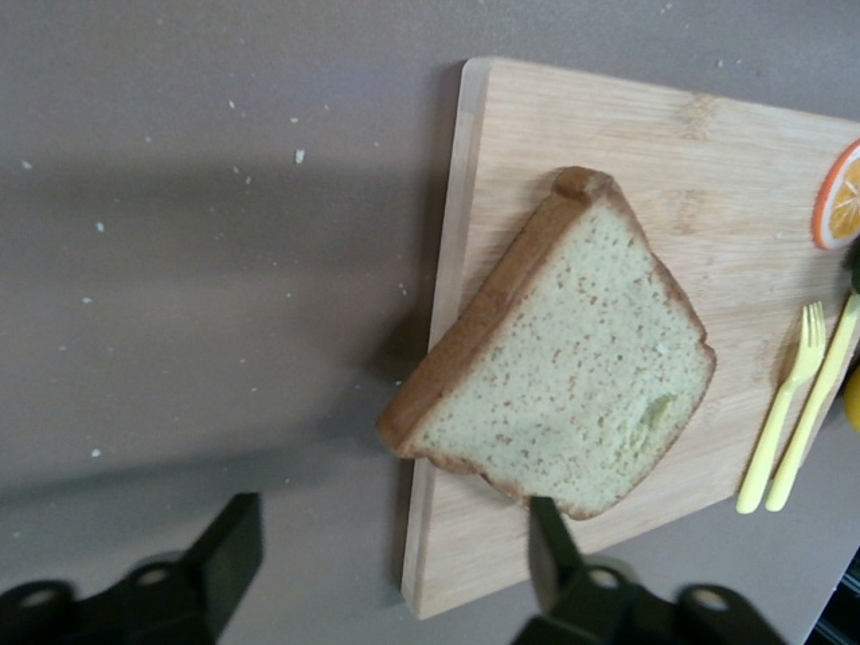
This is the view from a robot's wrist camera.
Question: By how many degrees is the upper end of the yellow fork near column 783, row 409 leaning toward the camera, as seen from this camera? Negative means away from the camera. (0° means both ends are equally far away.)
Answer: 31

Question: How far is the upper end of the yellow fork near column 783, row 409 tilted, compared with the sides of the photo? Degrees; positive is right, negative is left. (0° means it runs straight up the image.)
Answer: 23

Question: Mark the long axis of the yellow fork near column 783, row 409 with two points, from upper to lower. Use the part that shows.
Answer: column 827, row 303 and column 740, row 512

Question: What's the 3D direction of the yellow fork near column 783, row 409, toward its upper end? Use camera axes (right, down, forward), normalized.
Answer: [0.01, -0.88, -0.47]

